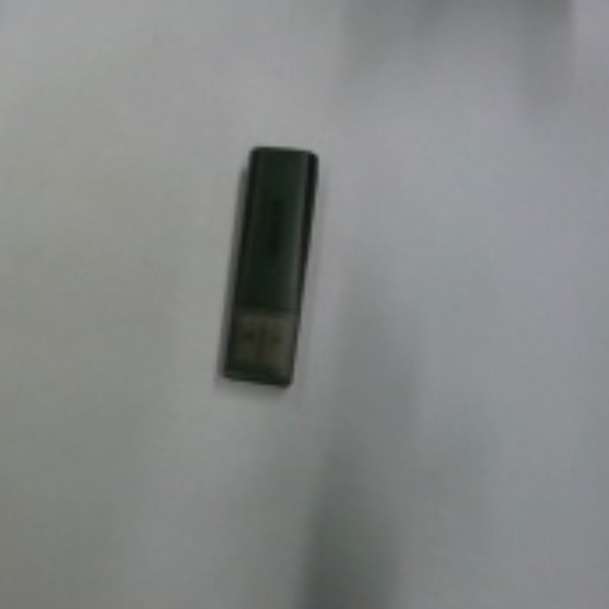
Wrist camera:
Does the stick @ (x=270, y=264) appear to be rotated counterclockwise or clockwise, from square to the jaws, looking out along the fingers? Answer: Clockwise.
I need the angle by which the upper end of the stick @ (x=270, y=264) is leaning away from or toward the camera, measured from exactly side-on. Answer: 23° away.
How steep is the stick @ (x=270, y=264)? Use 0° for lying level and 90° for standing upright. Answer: 2°.
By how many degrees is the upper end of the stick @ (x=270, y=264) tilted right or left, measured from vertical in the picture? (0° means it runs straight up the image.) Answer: 7° right.
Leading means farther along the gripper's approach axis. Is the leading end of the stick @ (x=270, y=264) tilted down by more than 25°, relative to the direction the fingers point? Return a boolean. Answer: False
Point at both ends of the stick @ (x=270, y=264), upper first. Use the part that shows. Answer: (x=283, y=147) and (x=256, y=383)
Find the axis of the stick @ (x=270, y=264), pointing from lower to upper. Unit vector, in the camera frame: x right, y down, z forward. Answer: [0.09, -0.94, 0.34]
